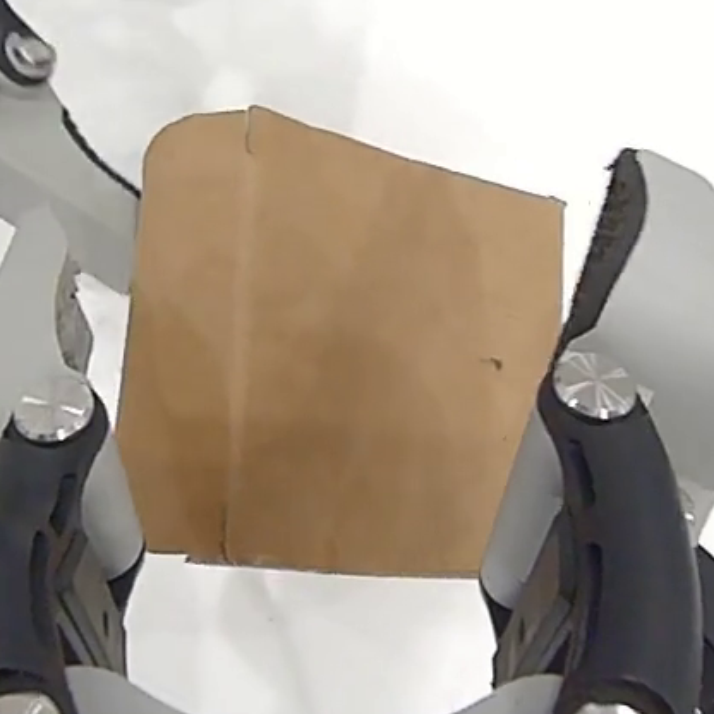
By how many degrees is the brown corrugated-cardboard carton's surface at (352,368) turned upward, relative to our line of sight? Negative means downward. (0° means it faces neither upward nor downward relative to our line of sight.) -2
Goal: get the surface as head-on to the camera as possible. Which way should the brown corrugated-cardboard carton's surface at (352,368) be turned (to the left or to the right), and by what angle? turn it to the left by 29°
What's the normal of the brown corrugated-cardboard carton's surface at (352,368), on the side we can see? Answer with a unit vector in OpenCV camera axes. (0.49, 0.01, -0.87)
